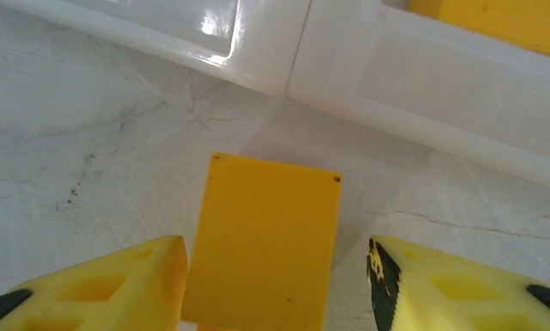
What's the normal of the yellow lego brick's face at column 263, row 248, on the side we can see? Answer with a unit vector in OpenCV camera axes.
(-0.02, -0.06, -1.00)
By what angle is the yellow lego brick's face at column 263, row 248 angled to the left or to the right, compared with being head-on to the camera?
To the left by 3°.
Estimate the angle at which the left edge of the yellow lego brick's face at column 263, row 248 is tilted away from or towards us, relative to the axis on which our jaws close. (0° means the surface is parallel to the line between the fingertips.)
Away from us by 1°.
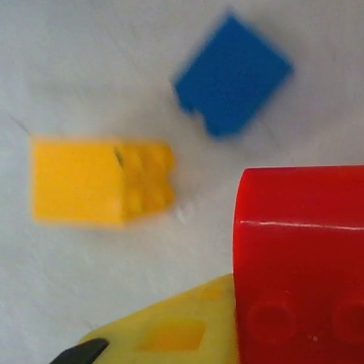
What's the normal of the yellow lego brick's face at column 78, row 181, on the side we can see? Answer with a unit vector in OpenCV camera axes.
(-0.47, 0.08, -0.88)
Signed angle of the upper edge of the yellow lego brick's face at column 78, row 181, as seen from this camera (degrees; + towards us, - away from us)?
6
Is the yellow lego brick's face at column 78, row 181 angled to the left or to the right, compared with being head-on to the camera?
To the left.
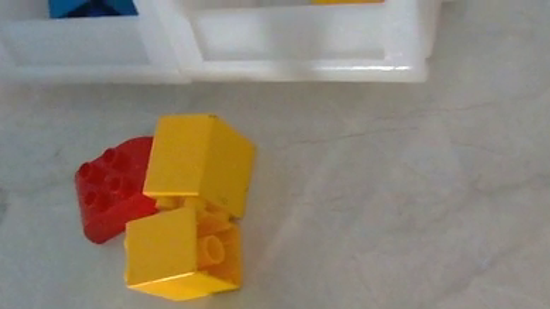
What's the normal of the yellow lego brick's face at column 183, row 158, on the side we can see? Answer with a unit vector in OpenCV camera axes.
(-0.53, -0.42, -0.74)
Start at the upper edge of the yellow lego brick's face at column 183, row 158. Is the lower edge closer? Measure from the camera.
Yes.
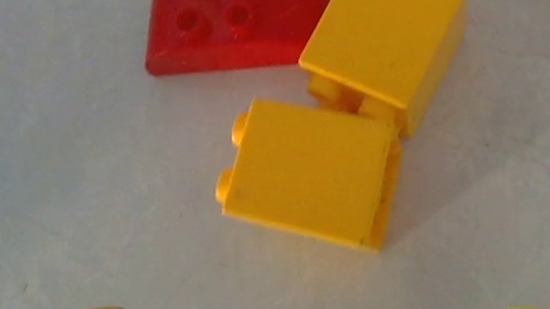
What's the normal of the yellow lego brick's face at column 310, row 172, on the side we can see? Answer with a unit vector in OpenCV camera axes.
(-0.28, -0.20, -0.94)
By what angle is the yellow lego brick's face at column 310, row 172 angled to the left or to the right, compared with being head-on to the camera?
To the left by 13°.
